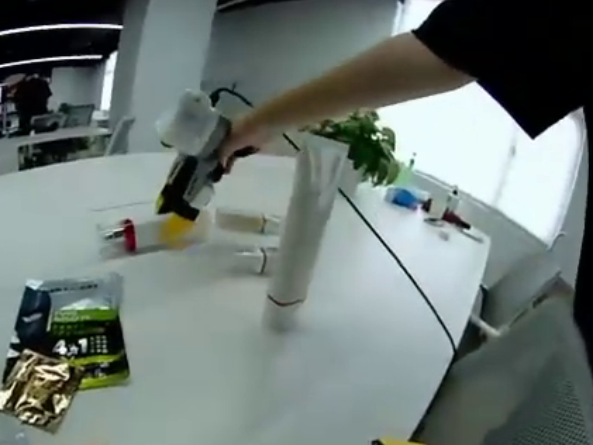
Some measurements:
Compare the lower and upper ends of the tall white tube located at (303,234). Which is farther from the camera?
The lower end

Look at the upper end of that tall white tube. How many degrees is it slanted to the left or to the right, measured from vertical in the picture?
To the right by 14 degrees

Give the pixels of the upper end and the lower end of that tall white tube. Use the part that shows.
(326,138) and (277,330)

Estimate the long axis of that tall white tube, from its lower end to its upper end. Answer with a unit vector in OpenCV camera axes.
x=0.23, y=-0.93, z=-0.30

